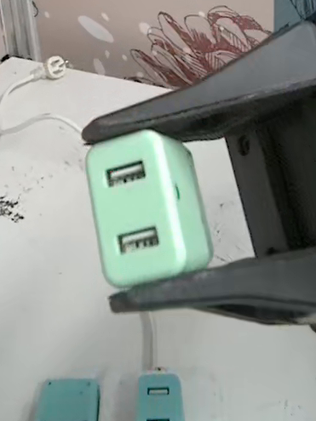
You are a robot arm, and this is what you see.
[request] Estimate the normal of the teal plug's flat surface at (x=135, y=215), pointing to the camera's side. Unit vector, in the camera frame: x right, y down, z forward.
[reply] (-0.28, -0.01, -0.96)
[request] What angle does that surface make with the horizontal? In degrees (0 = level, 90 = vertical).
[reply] 51°
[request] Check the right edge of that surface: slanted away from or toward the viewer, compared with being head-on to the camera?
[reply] toward
